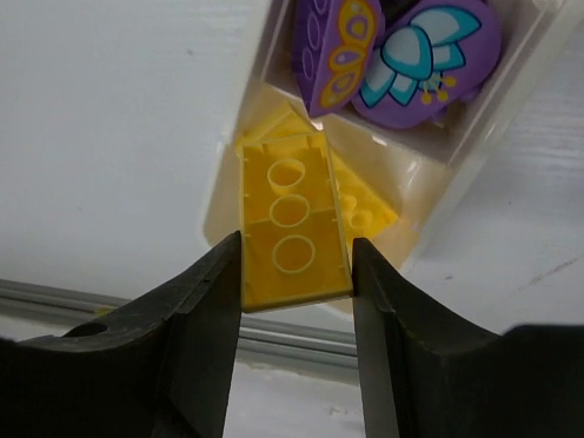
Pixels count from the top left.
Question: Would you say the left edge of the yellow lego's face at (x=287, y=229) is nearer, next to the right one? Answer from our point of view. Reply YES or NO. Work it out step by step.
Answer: Normal (right, down, forward): x=-0.19, y=-0.55, z=-0.81
Result: NO

